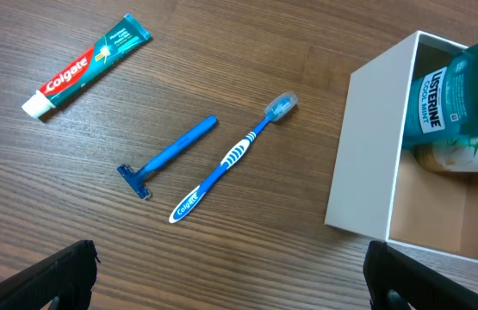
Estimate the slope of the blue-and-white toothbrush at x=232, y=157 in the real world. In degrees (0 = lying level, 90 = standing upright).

0°

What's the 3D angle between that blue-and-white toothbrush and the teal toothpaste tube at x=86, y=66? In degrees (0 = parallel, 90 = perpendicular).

5°

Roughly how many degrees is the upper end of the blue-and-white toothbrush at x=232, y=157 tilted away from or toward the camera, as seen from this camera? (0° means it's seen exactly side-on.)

11° away

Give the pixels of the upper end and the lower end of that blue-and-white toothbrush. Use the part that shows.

x=293, y=92 and x=170, y=222

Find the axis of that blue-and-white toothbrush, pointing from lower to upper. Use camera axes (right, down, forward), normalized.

[0.67, -0.72, 0.20]

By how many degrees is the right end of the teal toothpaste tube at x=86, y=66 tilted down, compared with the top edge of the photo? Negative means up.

-39

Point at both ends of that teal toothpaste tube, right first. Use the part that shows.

x=141, y=23 and x=28, y=113

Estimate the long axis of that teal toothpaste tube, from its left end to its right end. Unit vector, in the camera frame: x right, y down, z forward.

[0.65, -0.71, 0.28]

